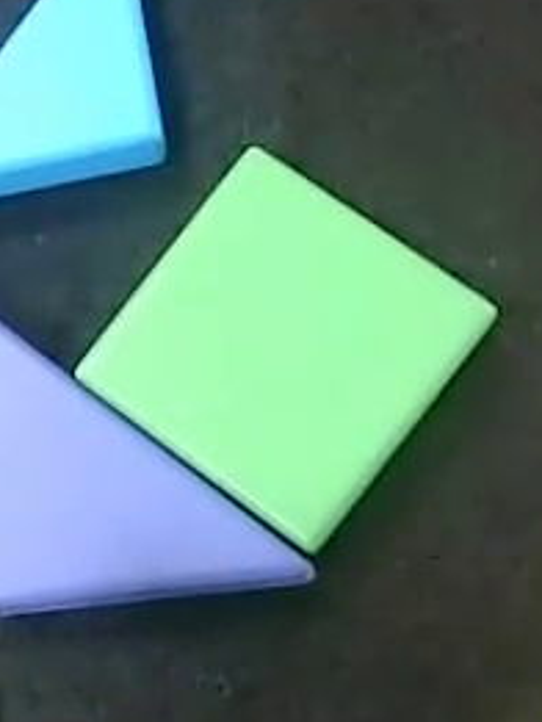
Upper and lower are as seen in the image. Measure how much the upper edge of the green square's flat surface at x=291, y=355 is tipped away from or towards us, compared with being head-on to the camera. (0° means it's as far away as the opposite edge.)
Away from us by 16°
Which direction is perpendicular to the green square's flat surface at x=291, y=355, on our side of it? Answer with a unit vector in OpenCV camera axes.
[-0.01, -0.28, -0.96]
